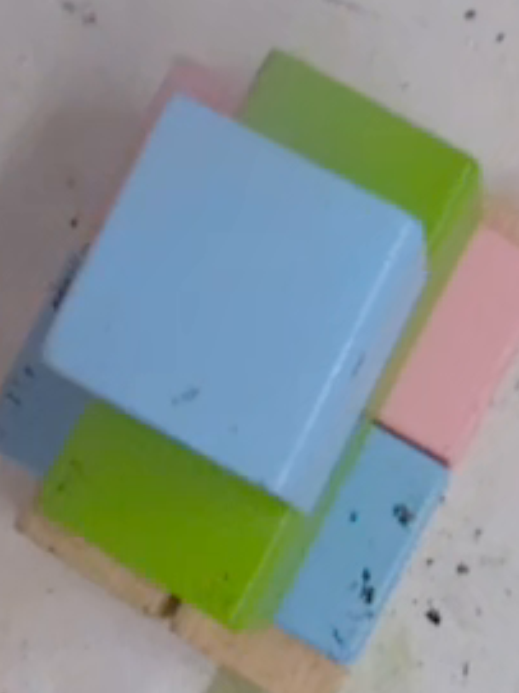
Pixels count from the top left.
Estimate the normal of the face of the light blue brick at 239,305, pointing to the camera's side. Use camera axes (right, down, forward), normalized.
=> (-0.12, -0.13, -0.98)
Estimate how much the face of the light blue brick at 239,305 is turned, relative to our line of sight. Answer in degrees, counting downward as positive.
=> -9
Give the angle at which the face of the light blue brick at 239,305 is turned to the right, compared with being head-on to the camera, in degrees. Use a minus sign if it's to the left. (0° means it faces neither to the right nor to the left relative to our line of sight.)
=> -8
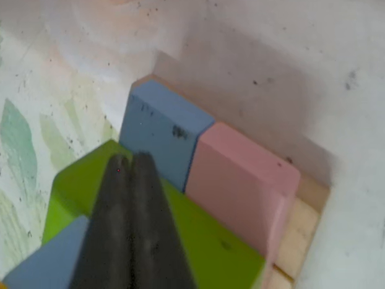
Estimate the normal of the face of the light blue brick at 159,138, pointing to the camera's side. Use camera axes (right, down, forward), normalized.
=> (-0.47, 0.36, -0.80)
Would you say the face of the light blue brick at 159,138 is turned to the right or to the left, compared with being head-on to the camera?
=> left
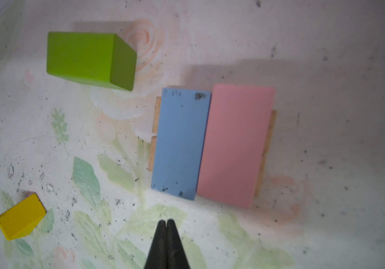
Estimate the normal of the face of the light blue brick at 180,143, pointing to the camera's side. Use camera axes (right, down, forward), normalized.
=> (-0.14, 0.05, -0.99)
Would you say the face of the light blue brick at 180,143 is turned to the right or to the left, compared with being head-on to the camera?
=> left
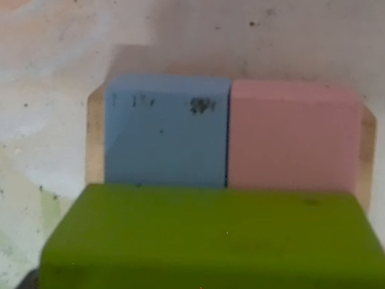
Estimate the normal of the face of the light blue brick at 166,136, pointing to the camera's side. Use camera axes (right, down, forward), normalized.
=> (-0.10, 0.32, -0.94)
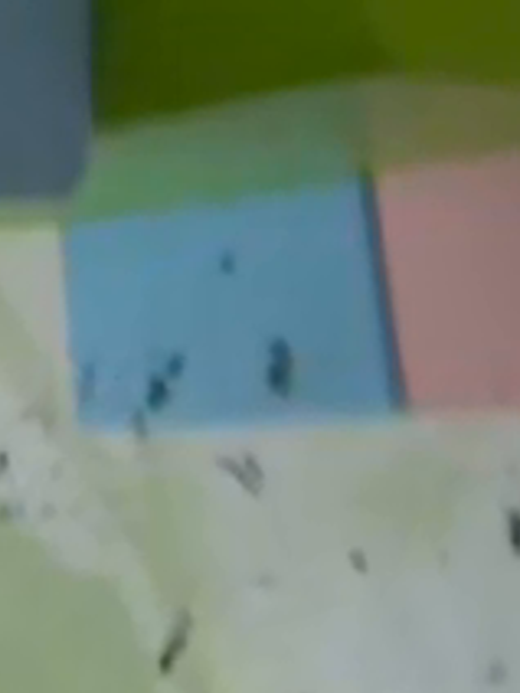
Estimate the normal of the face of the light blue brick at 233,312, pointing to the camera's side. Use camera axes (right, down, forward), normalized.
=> (-0.70, 0.08, -0.71)
